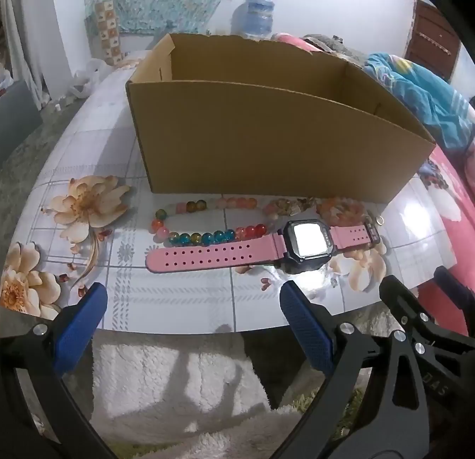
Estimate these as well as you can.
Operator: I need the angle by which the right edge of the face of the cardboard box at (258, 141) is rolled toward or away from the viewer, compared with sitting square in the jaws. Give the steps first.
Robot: Normal (right, down, forward): x=0.06, y=0.90, z=-0.44
Line between the fingertips: x=0.98, y=0.00, z=0.21
Result: toward by 2°
